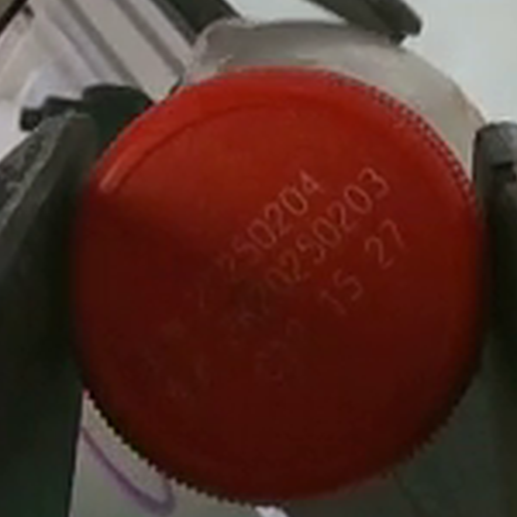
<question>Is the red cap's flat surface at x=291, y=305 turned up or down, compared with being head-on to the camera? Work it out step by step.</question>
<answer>Normal (right, down, forward): x=-0.08, y=0.15, z=-0.98
Result: down</answer>
